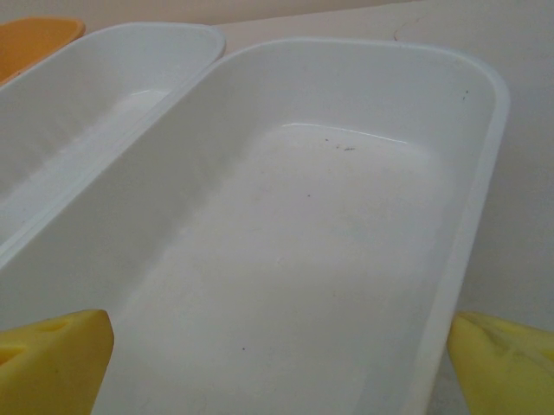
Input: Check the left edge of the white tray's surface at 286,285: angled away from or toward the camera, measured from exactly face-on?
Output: away from the camera
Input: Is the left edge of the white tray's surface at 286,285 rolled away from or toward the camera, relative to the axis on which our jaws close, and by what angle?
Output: away from the camera by 11 degrees
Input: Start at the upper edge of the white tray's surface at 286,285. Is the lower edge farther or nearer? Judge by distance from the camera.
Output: nearer
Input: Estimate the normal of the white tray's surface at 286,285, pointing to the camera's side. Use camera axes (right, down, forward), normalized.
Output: [-0.19, -0.61, -0.77]
